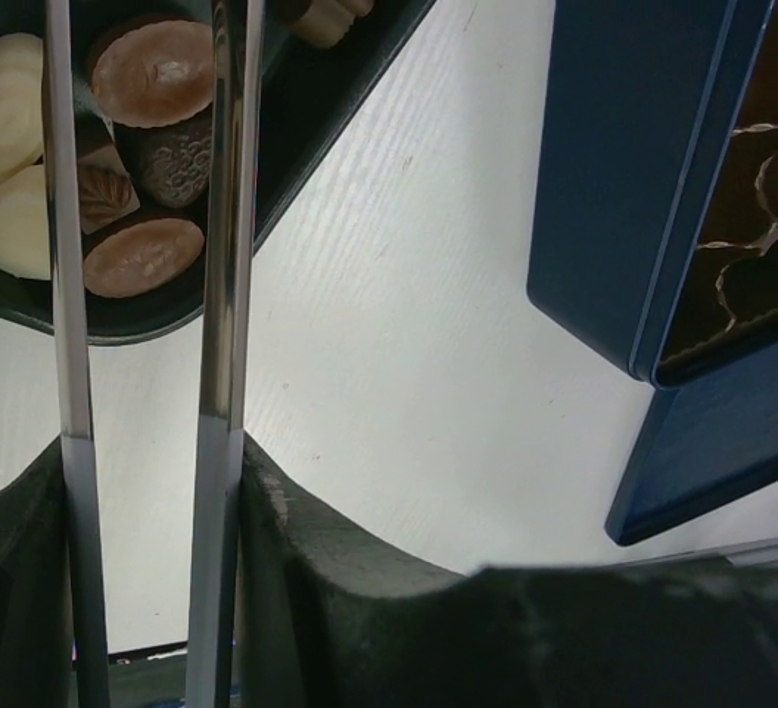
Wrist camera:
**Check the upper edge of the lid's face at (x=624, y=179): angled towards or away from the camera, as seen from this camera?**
towards

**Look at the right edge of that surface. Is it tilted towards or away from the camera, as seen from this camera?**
towards

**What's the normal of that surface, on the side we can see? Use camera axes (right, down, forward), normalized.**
[-0.86, 0.40, -0.32]

